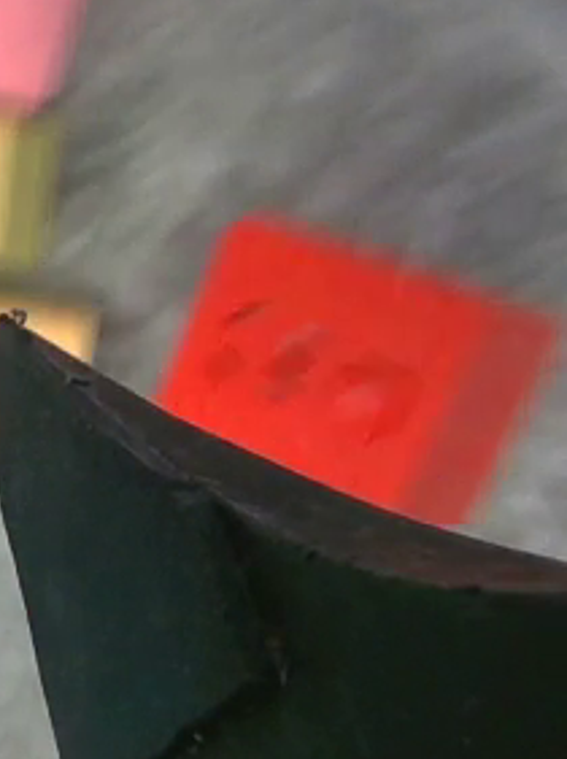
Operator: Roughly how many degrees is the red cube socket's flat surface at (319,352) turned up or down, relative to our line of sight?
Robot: up by 1 degree
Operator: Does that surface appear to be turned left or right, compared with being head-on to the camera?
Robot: left
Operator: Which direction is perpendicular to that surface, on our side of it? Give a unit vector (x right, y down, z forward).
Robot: [-0.43, 0.01, -0.91]
